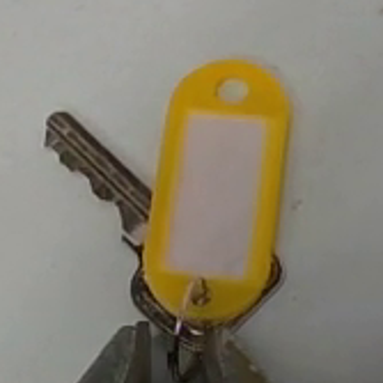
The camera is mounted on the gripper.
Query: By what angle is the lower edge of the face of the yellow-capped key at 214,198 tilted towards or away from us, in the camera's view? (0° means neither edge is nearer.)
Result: towards us by 20°
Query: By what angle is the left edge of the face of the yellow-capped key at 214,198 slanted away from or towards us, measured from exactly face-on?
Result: away from us by 4°
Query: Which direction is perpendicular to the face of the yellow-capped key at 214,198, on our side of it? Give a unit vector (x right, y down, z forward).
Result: (-0.09, -0.35, -0.93)
